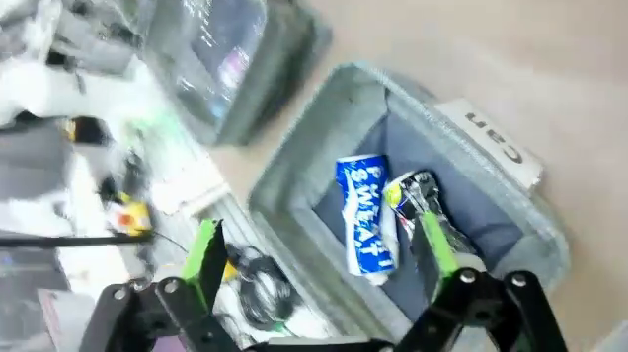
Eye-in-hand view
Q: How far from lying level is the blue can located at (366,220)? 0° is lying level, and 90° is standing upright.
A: 3 deg.
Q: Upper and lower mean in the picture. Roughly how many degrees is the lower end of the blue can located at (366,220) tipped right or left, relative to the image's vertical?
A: 8 deg right.
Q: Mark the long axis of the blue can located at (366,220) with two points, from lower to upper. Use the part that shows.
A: (375,286) and (357,155)
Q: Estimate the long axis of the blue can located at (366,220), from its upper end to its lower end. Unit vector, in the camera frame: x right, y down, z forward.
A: x=0.13, y=0.98, z=-0.12
